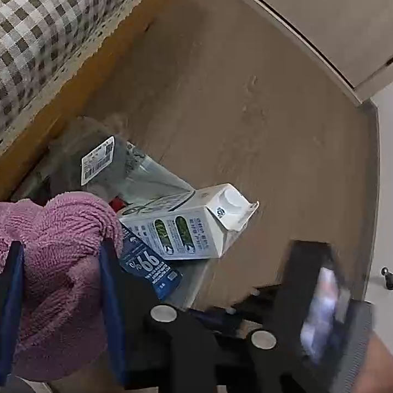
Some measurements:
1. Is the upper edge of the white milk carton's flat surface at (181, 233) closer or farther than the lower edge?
Closer.
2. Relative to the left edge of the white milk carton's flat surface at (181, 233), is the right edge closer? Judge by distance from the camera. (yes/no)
Yes.
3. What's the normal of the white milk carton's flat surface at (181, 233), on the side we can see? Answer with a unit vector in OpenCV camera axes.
[-0.50, 0.40, -0.77]
